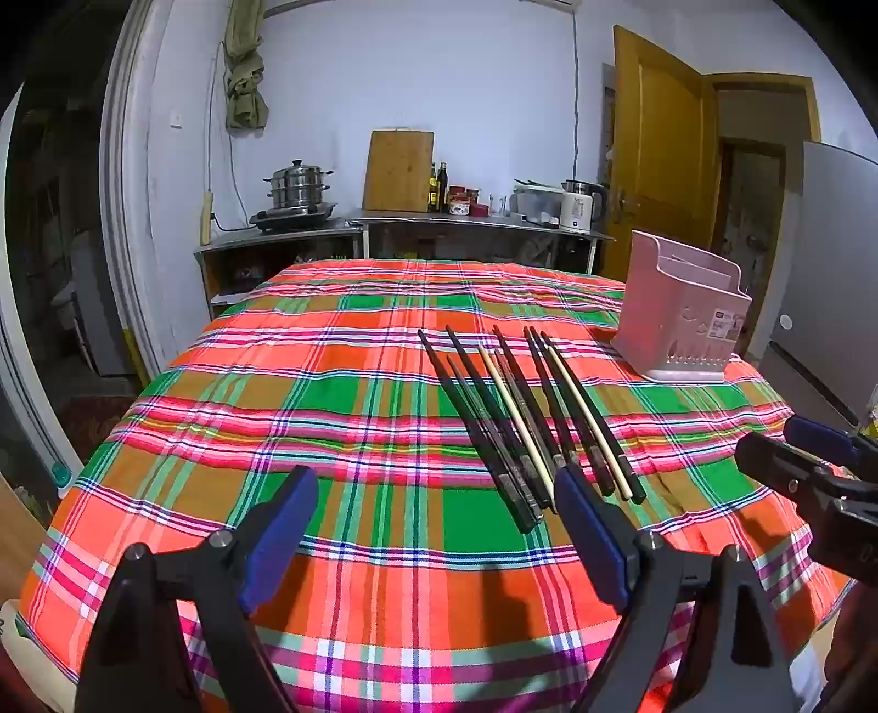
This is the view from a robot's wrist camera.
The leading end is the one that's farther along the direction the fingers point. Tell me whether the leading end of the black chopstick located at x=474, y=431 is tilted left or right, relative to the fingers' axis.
left
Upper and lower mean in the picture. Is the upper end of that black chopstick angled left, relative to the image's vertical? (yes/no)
yes
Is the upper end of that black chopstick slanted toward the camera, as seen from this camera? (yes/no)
no
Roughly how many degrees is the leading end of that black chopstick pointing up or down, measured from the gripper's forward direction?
18° up
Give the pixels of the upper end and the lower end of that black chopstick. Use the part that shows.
x=417, y=330 and x=530, y=531
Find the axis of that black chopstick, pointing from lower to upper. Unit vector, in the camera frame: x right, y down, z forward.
x=-0.29, y=-0.49, z=0.82
